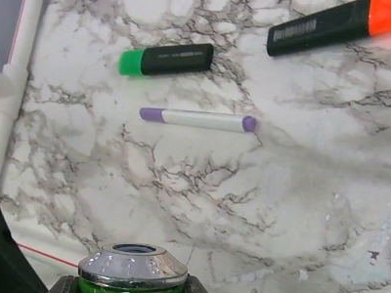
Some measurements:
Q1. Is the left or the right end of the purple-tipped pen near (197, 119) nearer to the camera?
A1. the right end

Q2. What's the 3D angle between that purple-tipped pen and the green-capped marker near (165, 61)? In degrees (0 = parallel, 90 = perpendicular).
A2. 6 degrees

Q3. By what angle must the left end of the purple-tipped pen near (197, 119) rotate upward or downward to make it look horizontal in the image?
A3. turn it 6 degrees downward

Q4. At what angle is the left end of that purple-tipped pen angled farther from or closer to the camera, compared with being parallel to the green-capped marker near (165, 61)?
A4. 5 degrees farther from the camera

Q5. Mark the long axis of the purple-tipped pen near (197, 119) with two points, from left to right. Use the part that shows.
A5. (139, 114) and (256, 125)

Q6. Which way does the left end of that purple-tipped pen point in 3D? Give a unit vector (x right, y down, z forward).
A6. (-0.81, -0.13, 0.57)

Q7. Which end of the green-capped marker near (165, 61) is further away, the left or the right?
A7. the left end

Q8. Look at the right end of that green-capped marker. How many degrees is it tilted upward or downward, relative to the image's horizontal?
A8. 6 degrees upward

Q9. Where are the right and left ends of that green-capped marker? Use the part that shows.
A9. (213, 56) and (118, 65)

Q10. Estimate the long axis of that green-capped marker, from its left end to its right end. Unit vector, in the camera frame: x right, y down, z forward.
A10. (0.86, 0.06, -0.51)

